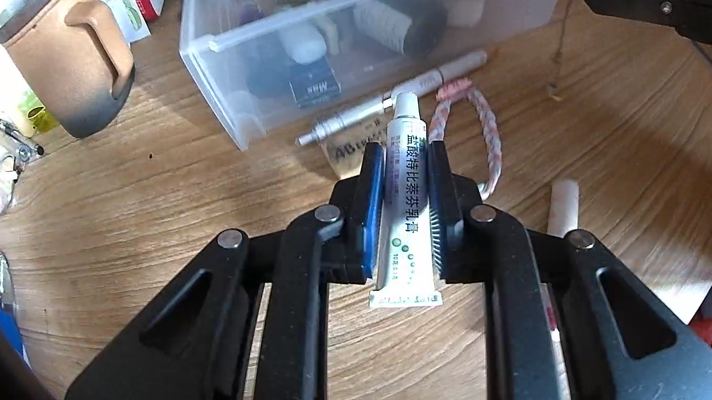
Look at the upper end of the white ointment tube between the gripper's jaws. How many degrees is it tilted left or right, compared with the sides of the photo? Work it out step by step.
Ends: upper [406, 93]; lower [406, 309]
Result: 0 degrees
